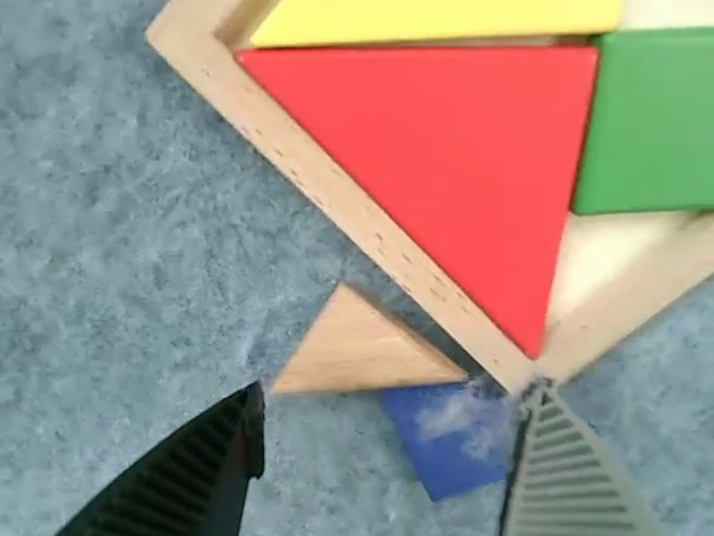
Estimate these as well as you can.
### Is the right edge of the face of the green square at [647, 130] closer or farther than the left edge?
Farther.

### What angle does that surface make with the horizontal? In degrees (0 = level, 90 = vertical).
1°.

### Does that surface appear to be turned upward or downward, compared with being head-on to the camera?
Downward.

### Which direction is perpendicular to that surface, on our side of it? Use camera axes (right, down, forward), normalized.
[0.10, 0.35, -0.93]

